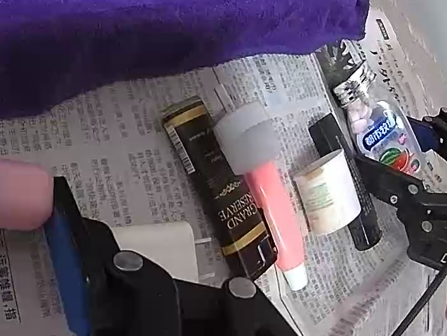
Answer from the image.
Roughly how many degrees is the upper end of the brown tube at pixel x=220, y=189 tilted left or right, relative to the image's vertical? left by 27 degrees
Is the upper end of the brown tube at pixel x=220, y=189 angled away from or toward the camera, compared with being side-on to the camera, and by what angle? toward by 6 degrees
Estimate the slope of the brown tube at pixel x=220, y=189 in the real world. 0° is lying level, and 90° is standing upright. 2 degrees
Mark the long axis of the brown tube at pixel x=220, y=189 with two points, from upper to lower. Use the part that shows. x=173, y=105 and x=261, y=274
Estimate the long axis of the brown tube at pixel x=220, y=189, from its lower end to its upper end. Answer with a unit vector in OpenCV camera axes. [-0.51, -0.86, -0.06]
